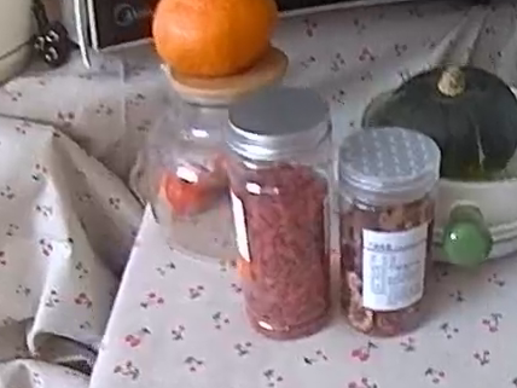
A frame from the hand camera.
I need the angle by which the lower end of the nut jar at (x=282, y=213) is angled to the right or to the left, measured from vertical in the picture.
to the right by 1 degree
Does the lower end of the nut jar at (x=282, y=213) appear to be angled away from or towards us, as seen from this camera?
away from us
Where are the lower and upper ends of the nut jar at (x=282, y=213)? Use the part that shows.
(x=286, y=338) and (x=284, y=87)
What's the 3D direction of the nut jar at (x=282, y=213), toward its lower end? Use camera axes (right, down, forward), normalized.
x=0.03, y=0.86, z=0.51
